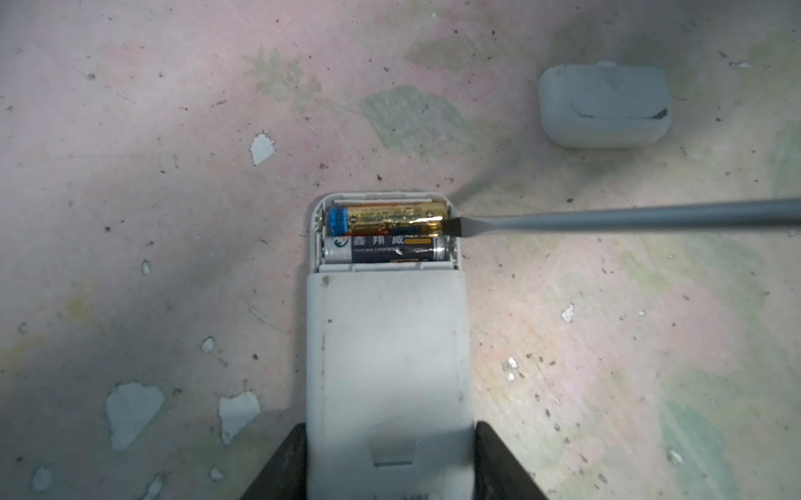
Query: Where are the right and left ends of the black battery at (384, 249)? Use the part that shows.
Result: (445, 247) and (323, 251)
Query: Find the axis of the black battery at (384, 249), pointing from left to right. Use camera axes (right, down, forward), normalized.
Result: x=1.00, y=-0.03, z=0.07
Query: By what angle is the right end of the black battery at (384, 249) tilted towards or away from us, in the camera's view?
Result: away by 1 degree
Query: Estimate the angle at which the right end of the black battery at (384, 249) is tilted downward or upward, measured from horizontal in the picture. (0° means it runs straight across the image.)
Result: up by 2 degrees
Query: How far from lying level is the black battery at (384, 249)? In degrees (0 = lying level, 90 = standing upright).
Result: 2 degrees
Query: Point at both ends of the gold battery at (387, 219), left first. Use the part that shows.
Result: (327, 220) and (448, 219)
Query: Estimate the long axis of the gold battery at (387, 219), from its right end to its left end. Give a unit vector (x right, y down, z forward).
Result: x=-0.99, y=0.02, z=-0.11
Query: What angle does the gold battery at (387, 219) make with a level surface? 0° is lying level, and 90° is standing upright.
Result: 0 degrees
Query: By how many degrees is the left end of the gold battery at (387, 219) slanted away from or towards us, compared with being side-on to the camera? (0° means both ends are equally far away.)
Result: towards by 4 degrees
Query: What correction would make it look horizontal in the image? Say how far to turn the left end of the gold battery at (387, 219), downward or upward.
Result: turn it up by 1 degree
